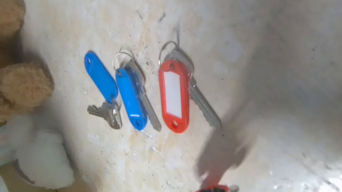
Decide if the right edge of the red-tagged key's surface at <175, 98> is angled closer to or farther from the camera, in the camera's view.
closer to the camera
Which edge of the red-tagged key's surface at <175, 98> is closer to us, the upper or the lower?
the upper edge
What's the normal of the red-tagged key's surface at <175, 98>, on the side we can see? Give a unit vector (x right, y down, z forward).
x=-0.66, y=0.34, z=-0.67
